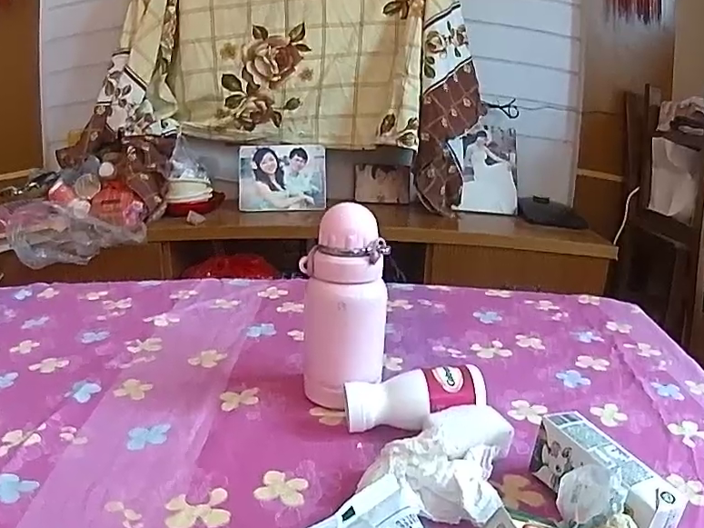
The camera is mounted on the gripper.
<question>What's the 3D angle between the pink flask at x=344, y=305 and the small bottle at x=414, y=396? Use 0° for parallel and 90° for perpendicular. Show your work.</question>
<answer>Ends: upper x=354, y=202; lower x=334, y=408
Axis, lower to upper (right, down, forward): [0.10, -0.98, -0.14]
Other ends: right x=483, y=378; left x=345, y=414
Other axis, left to right: [0.97, -0.25, 0.04]
Result: 70°</answer>
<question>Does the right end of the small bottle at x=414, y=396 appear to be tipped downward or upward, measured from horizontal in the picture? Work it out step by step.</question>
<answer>Ends: right x=483, y=378; left x=345, y=414
Result: up</answer>
